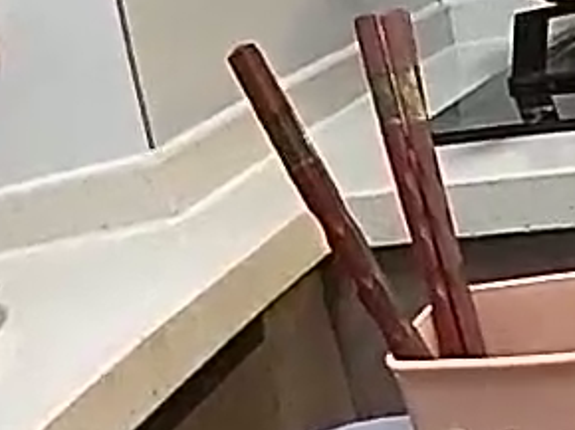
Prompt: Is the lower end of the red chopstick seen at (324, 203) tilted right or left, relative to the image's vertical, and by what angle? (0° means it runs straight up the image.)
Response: 29 degrees right

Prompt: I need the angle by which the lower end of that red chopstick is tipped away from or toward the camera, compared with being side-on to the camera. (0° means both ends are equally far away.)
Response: 8 degrees away

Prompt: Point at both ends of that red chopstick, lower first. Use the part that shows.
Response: (415, 362) and (238, 44)

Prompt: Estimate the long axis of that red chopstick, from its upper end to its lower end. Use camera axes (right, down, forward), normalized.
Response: x=0.51, y=0.85, z=0.13

